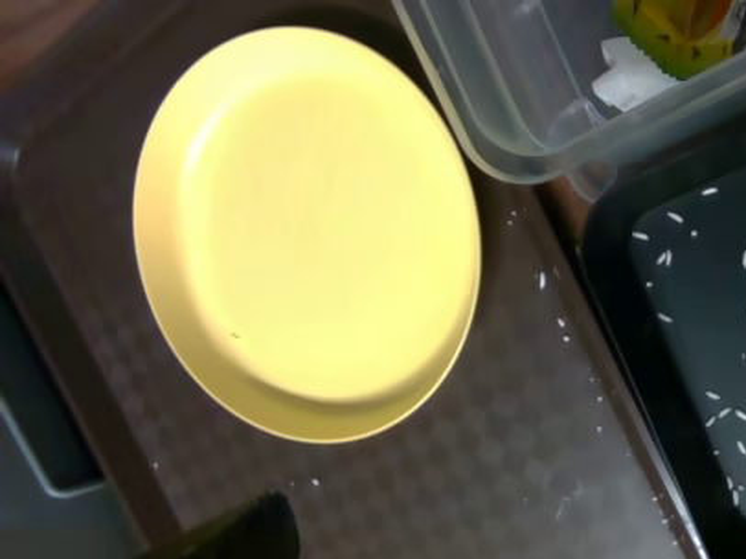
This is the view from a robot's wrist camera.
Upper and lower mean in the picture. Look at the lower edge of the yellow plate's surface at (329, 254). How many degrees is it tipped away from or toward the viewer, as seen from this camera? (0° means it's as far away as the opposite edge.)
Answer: 5 deg away from the viewer
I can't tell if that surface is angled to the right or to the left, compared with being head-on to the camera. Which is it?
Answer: To the left
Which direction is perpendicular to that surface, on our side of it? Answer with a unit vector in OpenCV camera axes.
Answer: [-0.56, 0.10, -0.83]
